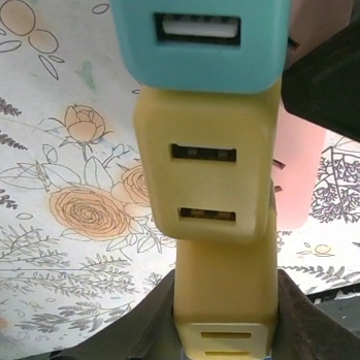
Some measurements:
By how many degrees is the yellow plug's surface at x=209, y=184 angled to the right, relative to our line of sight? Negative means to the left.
-9

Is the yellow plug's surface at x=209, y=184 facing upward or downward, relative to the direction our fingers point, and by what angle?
downward by 2 degrees

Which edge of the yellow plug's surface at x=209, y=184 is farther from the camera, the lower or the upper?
the lower edge

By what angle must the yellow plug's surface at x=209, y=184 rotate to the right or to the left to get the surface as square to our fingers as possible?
turn it to the right by 4 degrees

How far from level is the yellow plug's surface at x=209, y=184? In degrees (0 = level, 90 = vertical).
2 degrees

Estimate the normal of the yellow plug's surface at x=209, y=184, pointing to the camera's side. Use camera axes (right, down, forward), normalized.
x=-0.15, y=0.73, z=-0.67

